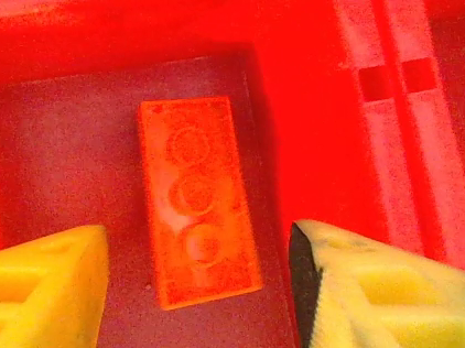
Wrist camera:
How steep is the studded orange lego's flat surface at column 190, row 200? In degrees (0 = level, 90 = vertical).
4°
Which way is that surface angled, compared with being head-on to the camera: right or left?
right
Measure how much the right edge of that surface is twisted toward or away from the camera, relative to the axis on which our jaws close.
away by 11°
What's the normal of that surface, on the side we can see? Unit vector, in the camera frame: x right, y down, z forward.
(0.26, 0.03, -0.96)
